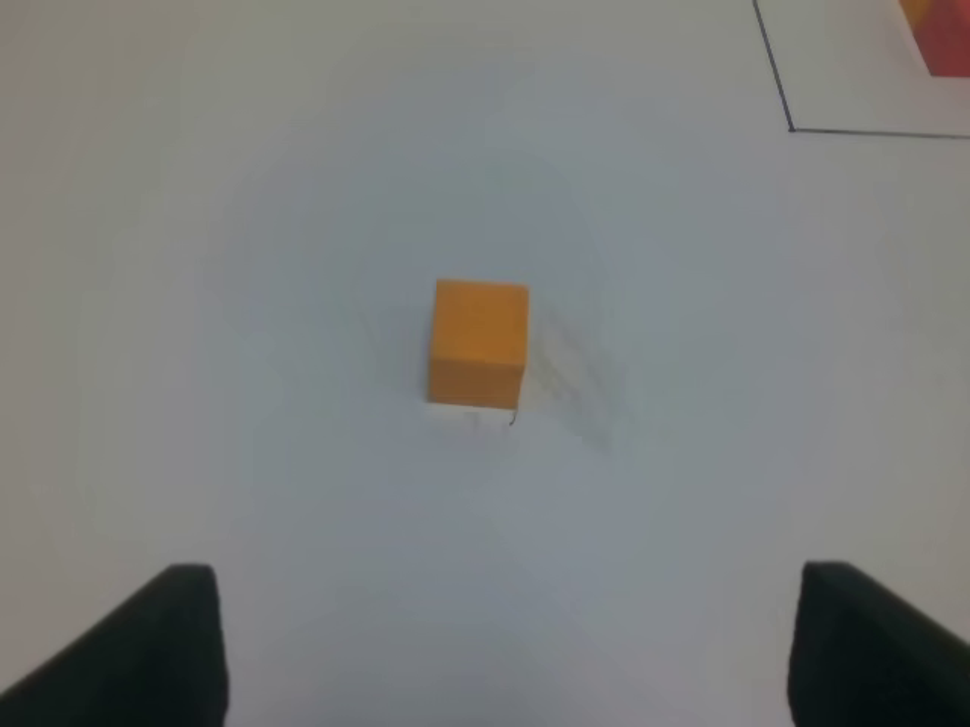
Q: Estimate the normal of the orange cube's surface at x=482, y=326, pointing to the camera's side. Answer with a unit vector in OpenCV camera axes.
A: [0.07, -0.47, -0.88]
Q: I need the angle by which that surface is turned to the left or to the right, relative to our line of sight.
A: 4 deg to the right.
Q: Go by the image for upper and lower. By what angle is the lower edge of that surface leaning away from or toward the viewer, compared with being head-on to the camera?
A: 31 deg toward the viewer.
